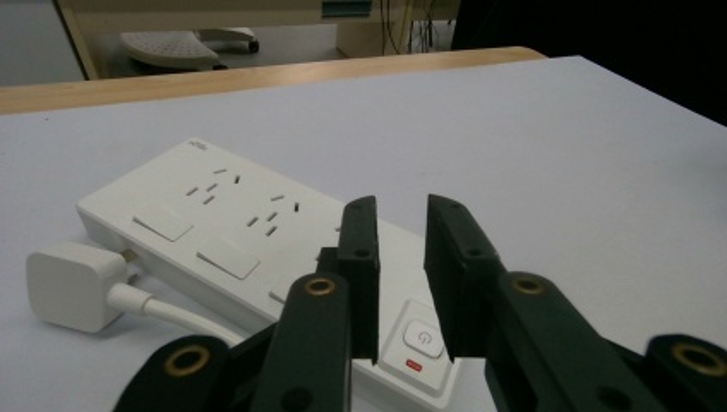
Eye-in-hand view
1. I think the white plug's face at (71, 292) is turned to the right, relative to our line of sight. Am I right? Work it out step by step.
Normal (right, down, forward): x=-0.10, y=0.31, z=-0.95
Result: No
